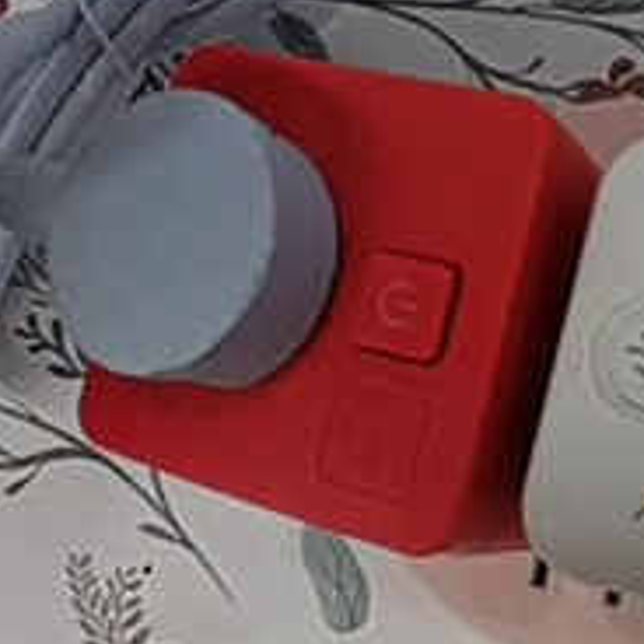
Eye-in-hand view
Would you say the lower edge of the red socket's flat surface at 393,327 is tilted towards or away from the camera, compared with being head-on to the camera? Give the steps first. Normal (right, down, forward): (-0.42, -0.15, -0.90)
Result: towards
